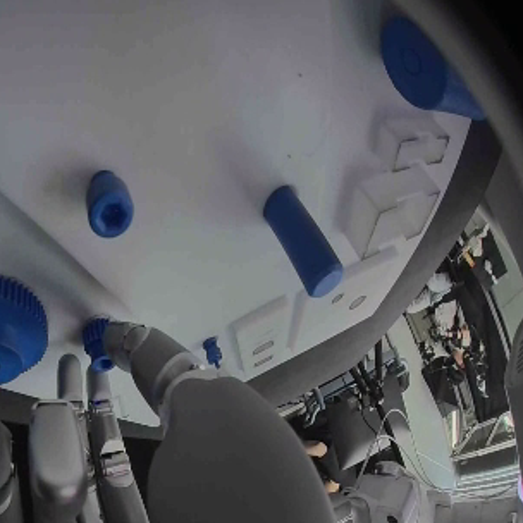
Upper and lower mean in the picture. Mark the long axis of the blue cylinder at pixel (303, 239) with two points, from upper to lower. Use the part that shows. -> (271, 193) and (331, 289)
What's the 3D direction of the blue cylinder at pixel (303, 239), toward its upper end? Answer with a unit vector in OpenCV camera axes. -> [-0.49, -0.72, 0.49]
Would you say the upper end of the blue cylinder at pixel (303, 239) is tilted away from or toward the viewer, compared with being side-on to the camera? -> away
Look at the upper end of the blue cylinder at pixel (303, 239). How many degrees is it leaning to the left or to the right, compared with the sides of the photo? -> left by 32°
